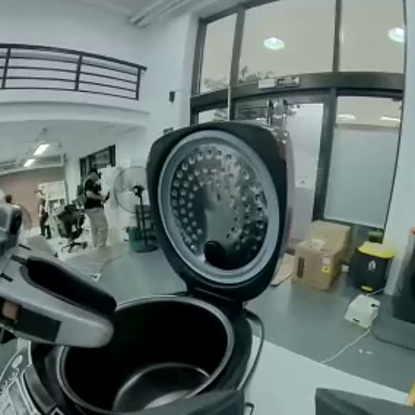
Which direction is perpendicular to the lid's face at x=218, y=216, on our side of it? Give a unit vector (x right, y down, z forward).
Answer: x=-0.67, y=0.19, z=-0.72
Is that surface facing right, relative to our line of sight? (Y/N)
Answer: N
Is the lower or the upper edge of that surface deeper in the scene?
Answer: The lower edge.
